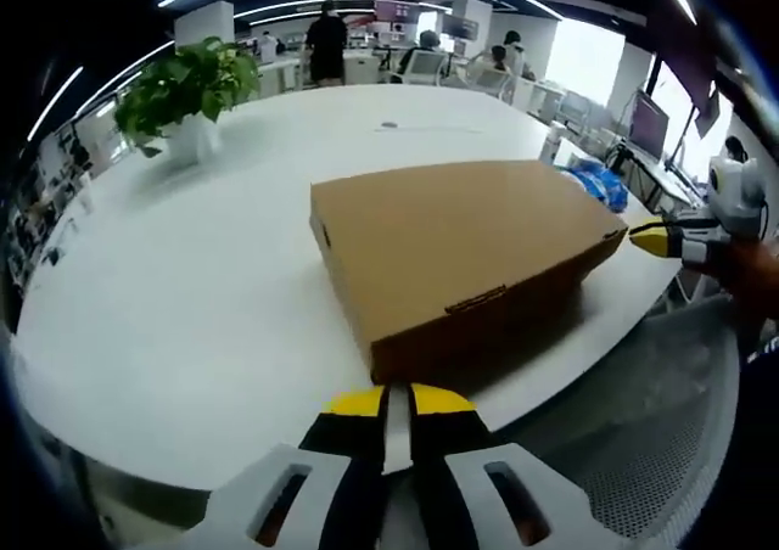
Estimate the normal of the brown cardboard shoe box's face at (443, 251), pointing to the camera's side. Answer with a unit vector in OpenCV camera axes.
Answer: [0.01, -0.63, -0.77]
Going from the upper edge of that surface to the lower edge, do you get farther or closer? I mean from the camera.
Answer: Closer.
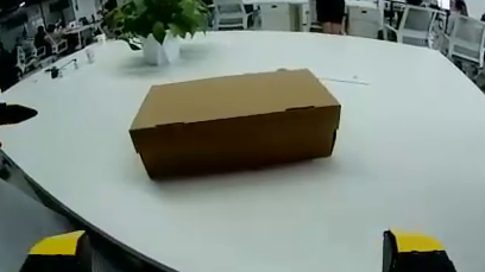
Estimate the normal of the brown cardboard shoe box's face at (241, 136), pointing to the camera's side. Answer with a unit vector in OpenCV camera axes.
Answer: [0.09, 0.57, -0.82]
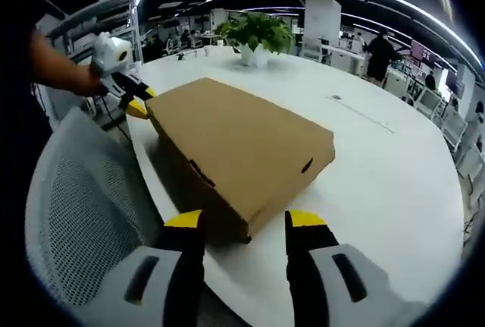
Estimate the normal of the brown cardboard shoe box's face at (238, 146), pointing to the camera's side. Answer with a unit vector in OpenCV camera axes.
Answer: [-0.09, -0.65, -0.75]
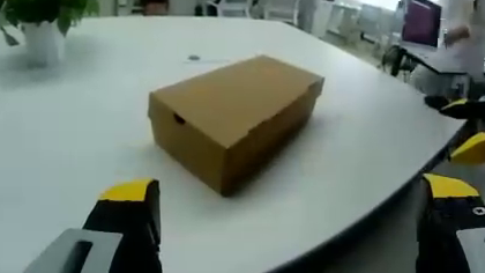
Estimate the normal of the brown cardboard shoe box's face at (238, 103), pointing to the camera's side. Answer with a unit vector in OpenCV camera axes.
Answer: [0.11, -0.78, -0.62]
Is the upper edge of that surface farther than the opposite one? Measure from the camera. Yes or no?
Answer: Yes.
